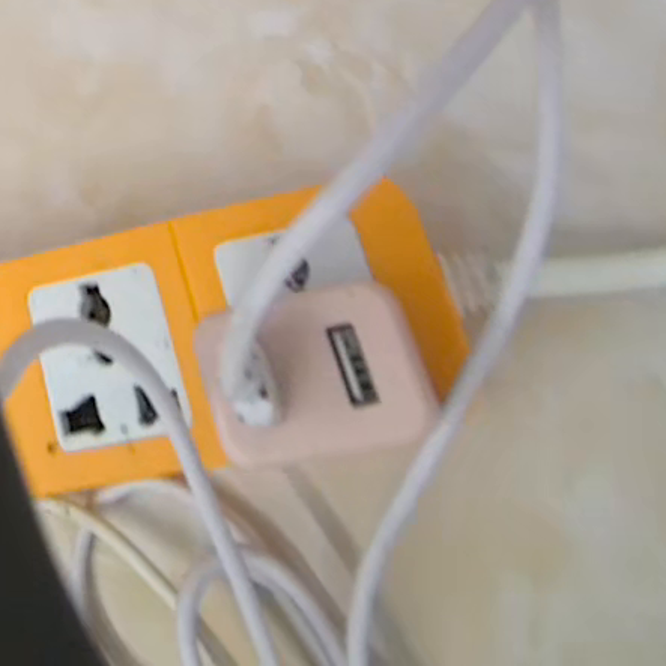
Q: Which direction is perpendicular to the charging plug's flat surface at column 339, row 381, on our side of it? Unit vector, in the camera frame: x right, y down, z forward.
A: (0.00, 0.03, -1.00)
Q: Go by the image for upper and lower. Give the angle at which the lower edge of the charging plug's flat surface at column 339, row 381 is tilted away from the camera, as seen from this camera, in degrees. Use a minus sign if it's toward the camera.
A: 4
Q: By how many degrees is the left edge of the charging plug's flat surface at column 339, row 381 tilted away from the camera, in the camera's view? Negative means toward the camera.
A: 0
